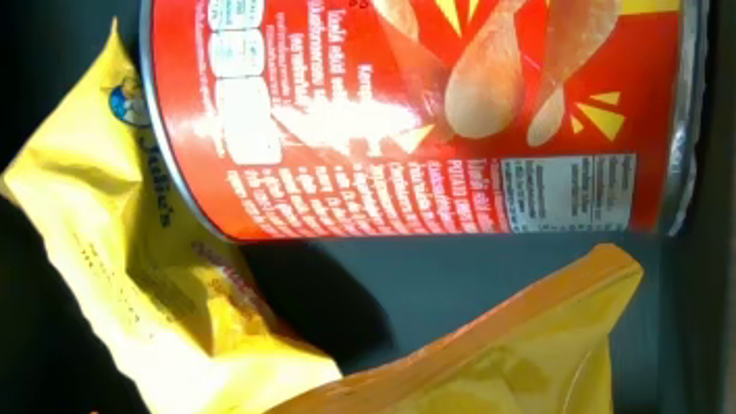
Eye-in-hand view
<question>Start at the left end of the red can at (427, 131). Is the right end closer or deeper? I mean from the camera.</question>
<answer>closer</answer>
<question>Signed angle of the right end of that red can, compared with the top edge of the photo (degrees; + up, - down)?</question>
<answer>0</answer>
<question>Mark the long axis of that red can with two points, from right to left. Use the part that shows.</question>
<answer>(696, 130) and (151, 134)</answer>
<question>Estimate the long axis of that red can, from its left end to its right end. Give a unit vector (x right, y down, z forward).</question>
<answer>(0.96, 0.00, -0.28)</answer>
